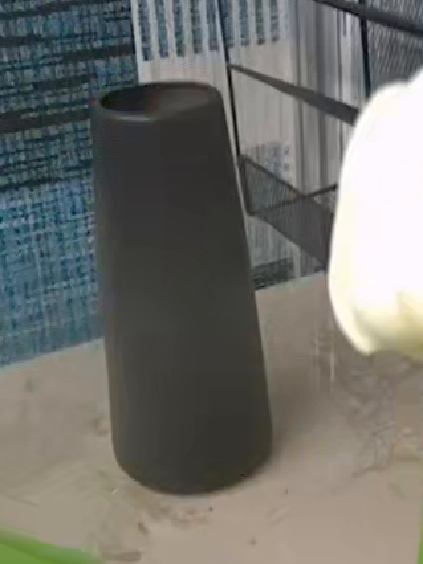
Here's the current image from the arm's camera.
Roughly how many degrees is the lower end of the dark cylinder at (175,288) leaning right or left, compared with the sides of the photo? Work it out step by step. Ends: lower (192,494); upper (158,82)
Result: right by 5 degrees
